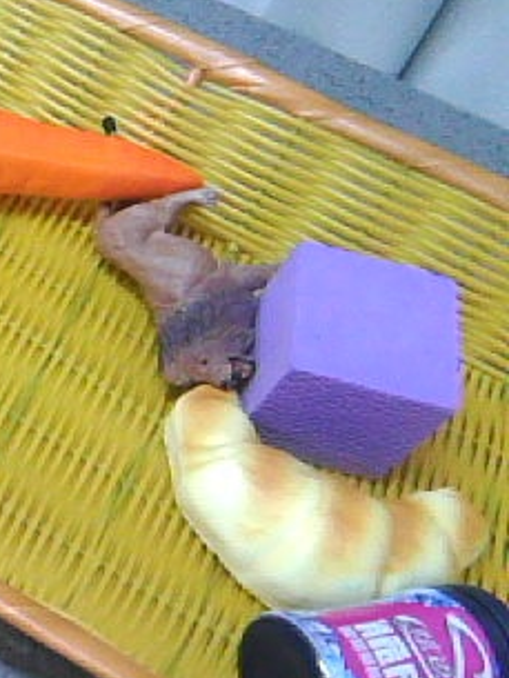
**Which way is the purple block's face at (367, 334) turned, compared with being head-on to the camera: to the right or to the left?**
Right

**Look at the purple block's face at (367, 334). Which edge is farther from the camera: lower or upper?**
Upper

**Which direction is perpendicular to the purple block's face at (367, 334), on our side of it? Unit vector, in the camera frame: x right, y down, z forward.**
x=0.37, y=-0.54, z=-0.76

